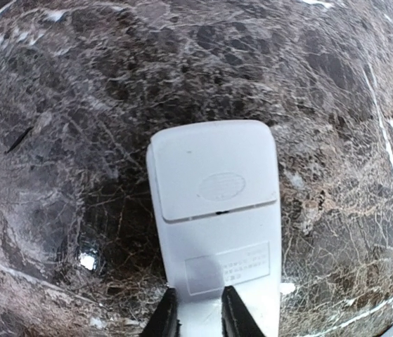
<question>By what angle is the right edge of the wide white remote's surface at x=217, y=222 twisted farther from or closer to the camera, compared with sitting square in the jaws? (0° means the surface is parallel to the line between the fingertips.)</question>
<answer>13° farther from the camera.</answer>
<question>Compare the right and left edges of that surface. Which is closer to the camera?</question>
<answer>The left edge.</answer>
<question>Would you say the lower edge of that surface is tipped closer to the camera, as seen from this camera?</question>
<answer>No.</answer>
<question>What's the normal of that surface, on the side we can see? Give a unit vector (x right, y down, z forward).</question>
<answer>x=0.22, y=0.08, z=-0.97</answer>
